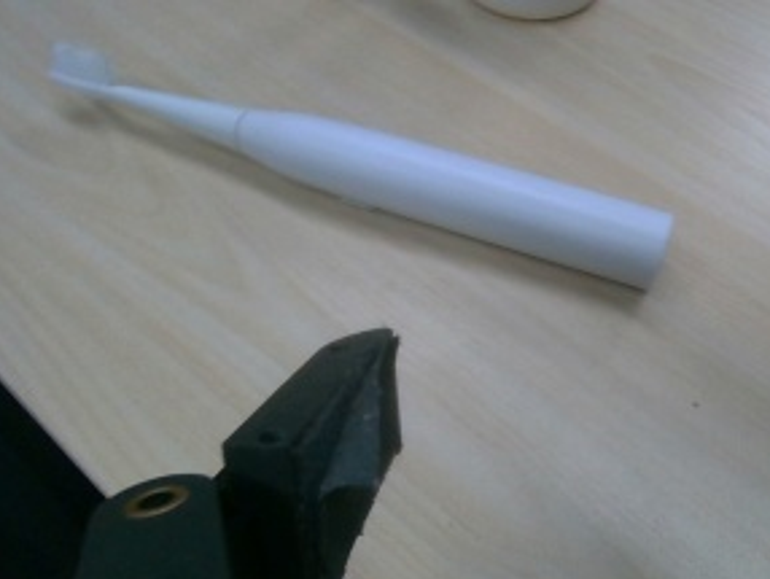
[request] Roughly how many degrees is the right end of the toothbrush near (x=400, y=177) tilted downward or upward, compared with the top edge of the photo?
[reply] 17 deg downward
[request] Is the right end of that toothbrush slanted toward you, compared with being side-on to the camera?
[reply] Yep
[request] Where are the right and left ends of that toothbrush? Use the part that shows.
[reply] (x=663, y=257) and (x=49, y=71)
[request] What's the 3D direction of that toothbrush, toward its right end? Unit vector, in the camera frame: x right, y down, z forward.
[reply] x=0.87, y=0.29, z=-0.40
